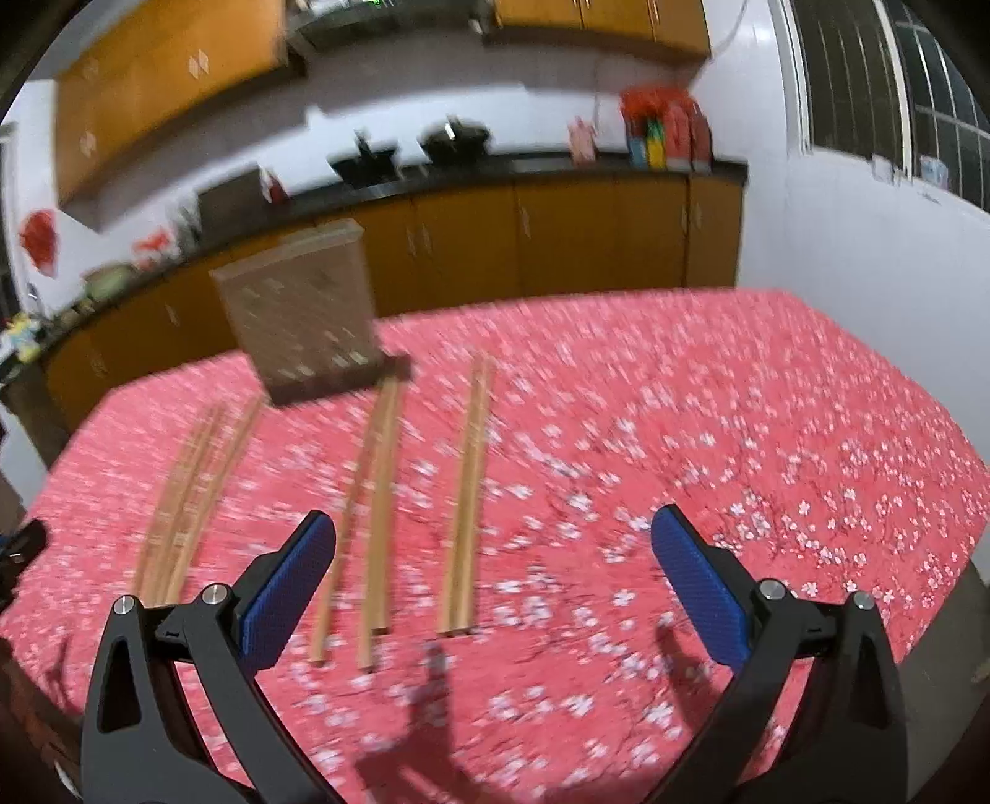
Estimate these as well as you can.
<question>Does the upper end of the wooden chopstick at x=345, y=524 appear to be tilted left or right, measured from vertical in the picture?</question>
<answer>right</answer>
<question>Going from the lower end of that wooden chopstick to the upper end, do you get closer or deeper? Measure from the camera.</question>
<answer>deeper</answer>
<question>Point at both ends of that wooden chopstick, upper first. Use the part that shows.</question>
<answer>x=387, y=386 and x=316, y=663</answer>
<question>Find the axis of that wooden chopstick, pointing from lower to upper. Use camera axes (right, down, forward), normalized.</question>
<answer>[-0.04, -0.59, 0.81]</answer>
